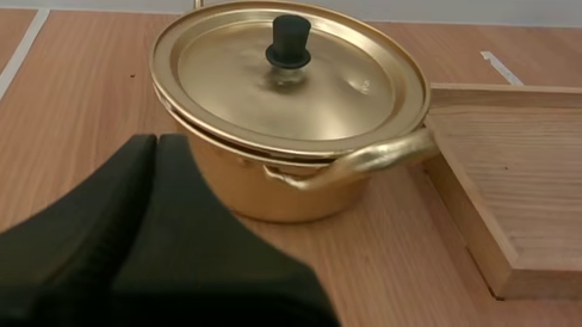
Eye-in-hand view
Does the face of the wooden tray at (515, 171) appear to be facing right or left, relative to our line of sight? right
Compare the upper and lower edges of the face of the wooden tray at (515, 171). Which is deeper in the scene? upper
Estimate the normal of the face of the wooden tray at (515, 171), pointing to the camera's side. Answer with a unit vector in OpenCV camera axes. x=0.15, y=-0.70, z=-0.70
